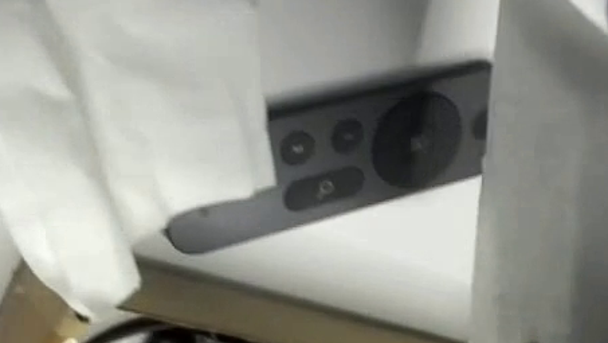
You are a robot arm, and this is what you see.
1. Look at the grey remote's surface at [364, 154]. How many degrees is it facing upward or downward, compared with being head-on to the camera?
26° down
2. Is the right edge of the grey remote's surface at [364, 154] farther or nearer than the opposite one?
farther
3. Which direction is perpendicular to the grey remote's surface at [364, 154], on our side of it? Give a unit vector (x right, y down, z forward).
(0.41, 0.40, -0.82)
